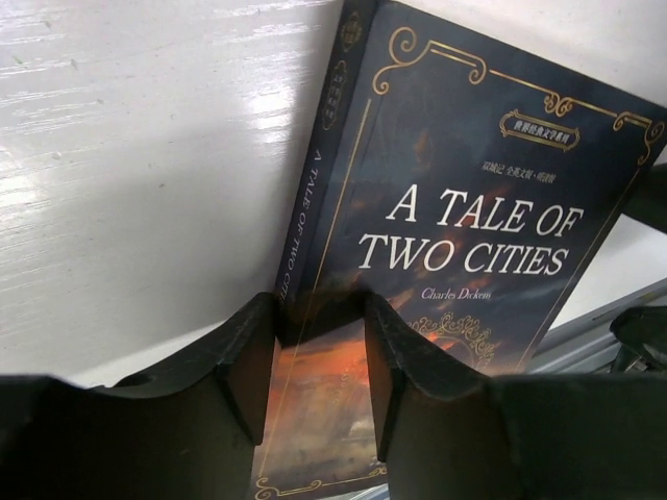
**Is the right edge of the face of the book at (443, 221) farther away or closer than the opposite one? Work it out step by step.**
Normal (right, down, forward): [0.38, 0.49, -0.78]
Result: farther away

